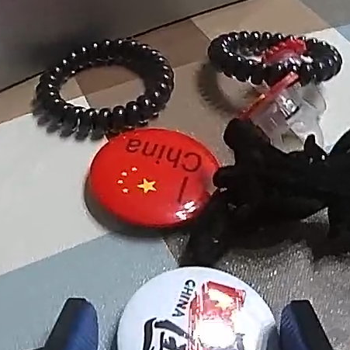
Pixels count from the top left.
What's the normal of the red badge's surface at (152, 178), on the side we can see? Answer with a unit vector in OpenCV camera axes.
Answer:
[0.00, -0.61, -0.79]
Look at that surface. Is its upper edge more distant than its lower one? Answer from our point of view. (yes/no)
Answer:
Yes.
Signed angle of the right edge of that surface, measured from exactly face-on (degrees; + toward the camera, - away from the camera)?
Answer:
3
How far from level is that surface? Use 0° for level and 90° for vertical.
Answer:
2°.
